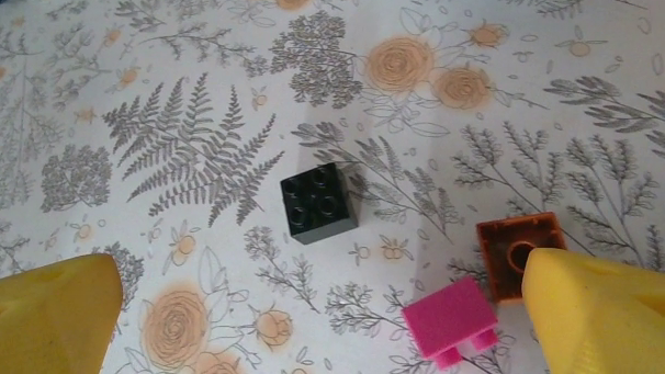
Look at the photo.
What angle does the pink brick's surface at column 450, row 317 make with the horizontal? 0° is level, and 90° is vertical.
2 degrees

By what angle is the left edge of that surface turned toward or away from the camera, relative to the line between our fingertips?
away by 18 degrees

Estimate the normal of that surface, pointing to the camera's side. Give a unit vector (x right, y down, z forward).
(-0.29, -0.35, -0.89)

